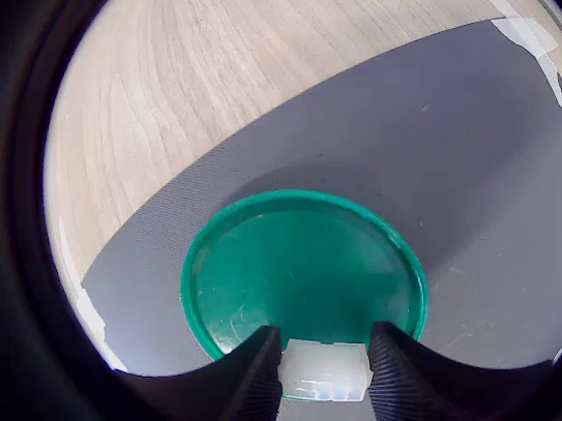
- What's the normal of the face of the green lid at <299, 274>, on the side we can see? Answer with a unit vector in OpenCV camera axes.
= [-0.12, 0.07, -0.99]
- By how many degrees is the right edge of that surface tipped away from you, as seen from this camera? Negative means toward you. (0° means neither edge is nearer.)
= -4
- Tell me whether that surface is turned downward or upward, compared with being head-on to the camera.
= Downward
